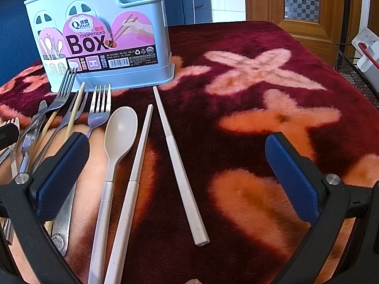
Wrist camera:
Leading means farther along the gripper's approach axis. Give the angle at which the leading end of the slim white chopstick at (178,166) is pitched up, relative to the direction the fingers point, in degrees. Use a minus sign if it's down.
10
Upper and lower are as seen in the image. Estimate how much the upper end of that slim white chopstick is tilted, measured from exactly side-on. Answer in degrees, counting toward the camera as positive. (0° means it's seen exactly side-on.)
-46
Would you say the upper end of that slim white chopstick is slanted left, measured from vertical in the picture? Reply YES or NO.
YES
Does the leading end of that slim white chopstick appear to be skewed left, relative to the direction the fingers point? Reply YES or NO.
YES
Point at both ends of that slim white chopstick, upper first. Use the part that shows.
(155,86) and (203,245)
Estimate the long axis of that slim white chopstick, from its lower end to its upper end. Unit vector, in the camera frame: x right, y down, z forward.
[-0.26, -0.67, 0.69]
